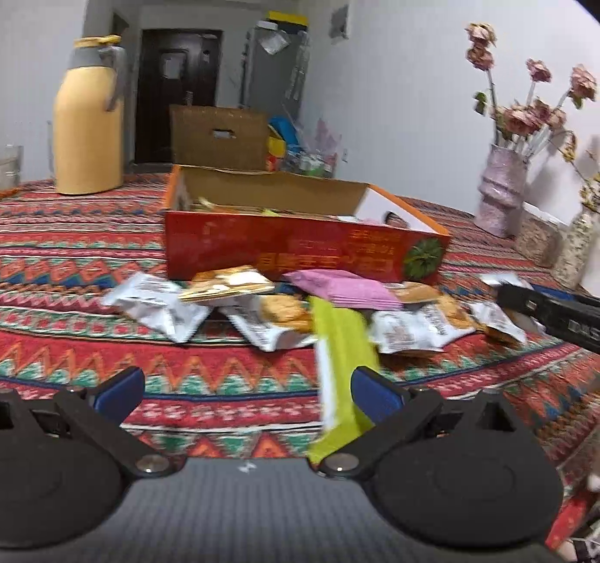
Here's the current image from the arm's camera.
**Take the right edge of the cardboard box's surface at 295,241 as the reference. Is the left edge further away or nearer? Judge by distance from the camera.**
nearer

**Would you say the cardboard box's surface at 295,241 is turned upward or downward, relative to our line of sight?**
down

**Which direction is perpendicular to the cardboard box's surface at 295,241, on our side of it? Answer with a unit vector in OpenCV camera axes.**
[0.27, 0.55, -0.79]

